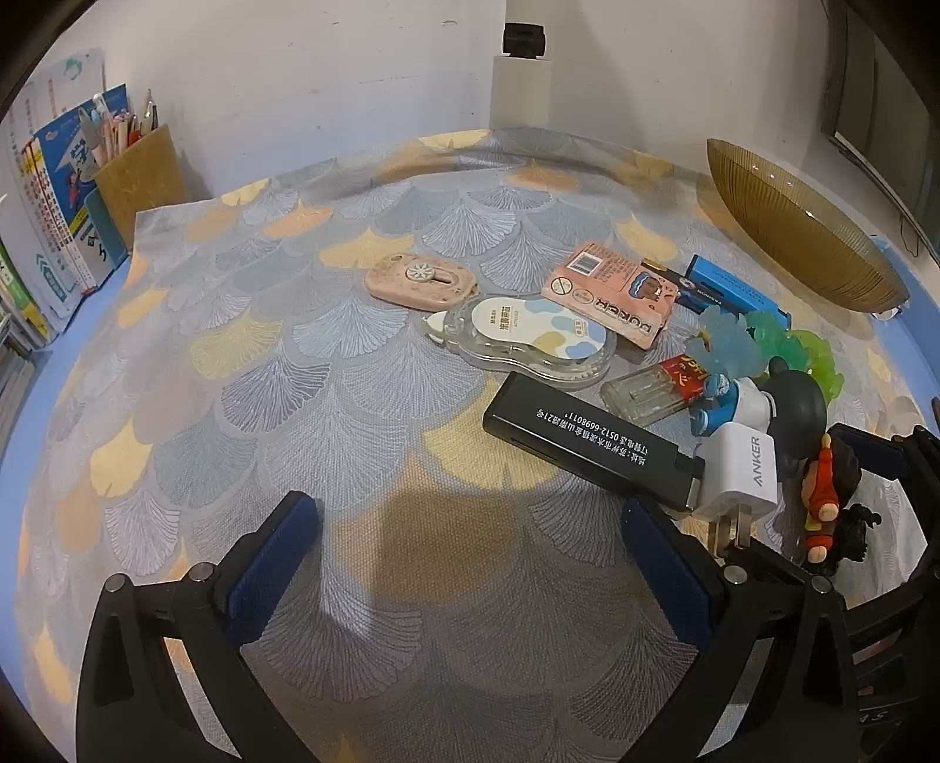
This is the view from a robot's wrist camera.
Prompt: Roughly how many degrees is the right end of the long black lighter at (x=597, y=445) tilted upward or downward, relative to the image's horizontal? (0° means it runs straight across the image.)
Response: downward by 24 degrees

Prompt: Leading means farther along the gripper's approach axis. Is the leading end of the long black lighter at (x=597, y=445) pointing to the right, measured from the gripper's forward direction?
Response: no

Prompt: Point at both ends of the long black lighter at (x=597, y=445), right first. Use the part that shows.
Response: (x=701, y=492) and (x=491, y=397)

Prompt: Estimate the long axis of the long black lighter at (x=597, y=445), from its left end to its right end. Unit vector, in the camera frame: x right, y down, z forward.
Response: [0.88, 0.39, -0.28]

